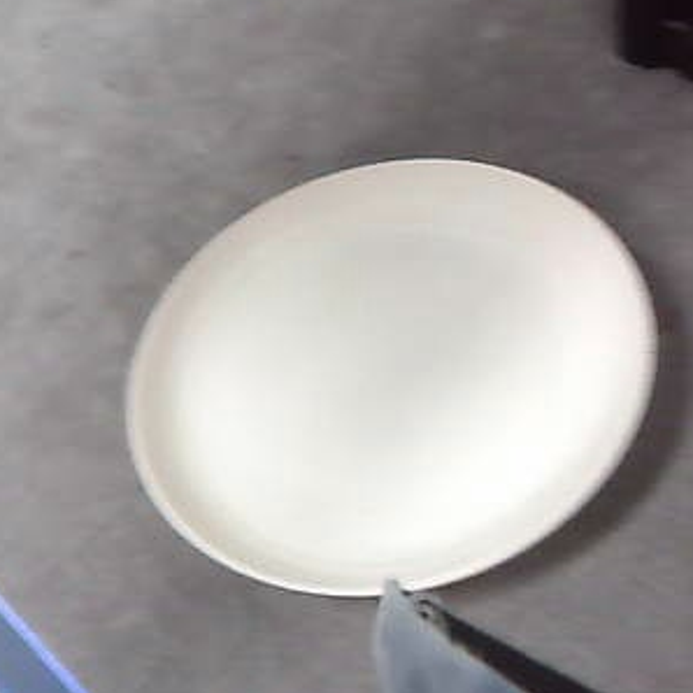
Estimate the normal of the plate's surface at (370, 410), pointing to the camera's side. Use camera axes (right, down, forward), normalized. [-0.24, -0.54, -0.80]
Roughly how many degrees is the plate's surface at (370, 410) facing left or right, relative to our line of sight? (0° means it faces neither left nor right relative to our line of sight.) 15 degrees left.
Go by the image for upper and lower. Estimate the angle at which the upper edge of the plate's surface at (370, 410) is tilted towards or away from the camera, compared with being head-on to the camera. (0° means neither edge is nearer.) 31 degrees away.
